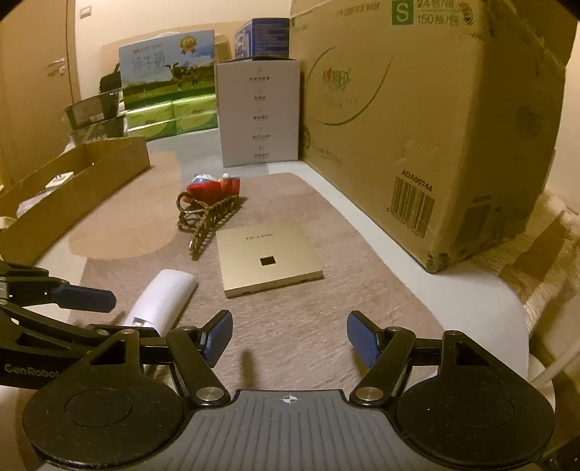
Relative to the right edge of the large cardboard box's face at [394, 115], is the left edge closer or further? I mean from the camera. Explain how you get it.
Normal (right, down, forward): [-0.93, 0.21, -0.29]
Result: further
